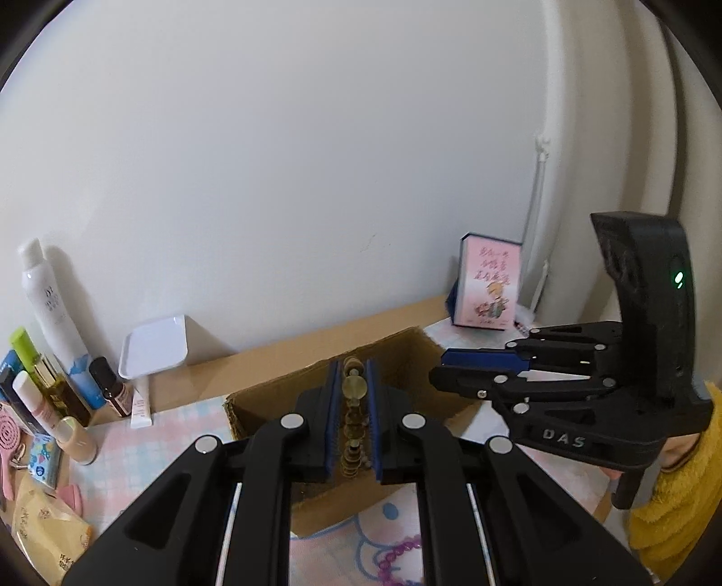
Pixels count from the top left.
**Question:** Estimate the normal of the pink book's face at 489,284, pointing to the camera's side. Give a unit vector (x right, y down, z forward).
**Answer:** (-0.06, 0.04, -1.00)

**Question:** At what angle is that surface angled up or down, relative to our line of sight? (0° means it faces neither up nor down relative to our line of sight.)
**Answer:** Down by 1°

